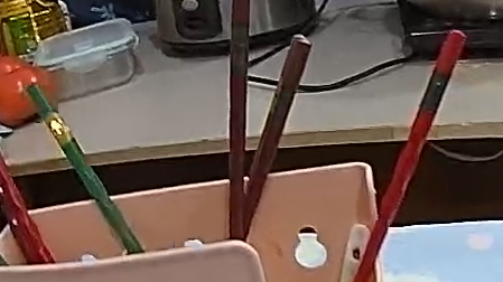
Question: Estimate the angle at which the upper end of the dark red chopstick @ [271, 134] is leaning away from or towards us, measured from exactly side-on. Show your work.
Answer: Ends: upper [303, 36]; lower [240, 234]
Axis, lower to upper (right, down, forward): x=0.28, y=-0.94, z=-0.21
Result: Towards by 11 degrees

